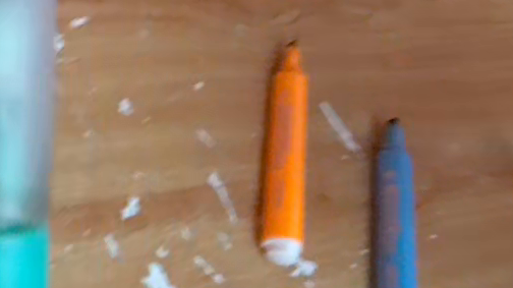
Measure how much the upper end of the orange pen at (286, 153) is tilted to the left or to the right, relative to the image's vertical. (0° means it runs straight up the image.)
3° right

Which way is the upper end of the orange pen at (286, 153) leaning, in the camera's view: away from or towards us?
away

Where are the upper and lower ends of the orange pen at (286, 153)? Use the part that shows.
(291, 44) and (280, 266)

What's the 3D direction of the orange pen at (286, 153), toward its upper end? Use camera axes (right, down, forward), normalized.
(0.08, -0.80, 0.60)

